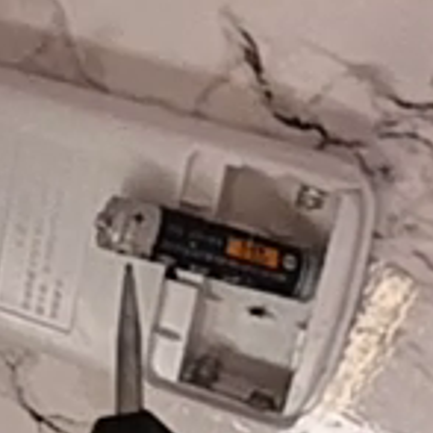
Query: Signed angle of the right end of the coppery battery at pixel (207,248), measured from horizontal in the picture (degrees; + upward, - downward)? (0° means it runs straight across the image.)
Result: -15
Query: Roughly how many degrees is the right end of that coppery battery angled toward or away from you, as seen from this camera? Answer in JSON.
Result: {"direction": "away", "degrees": 15}
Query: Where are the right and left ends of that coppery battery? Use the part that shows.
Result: (317,278) and (98,218)
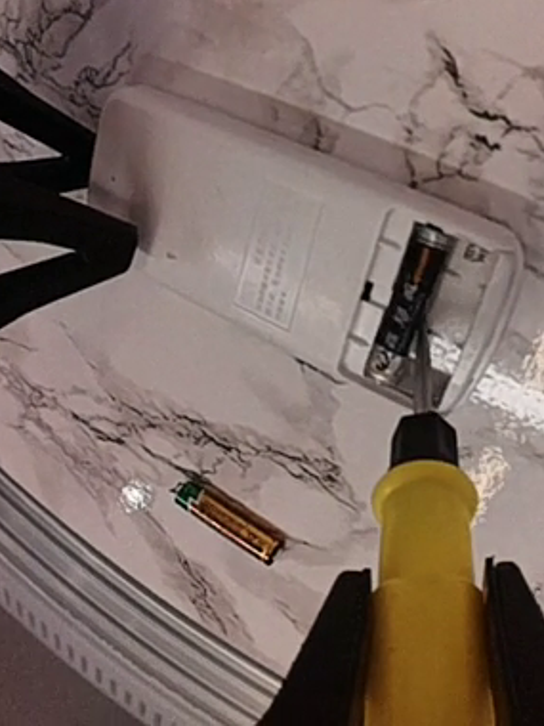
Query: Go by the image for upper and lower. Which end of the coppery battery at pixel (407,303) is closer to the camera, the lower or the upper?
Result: Upper
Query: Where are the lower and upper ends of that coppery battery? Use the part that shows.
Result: (380,379) and (435,226)
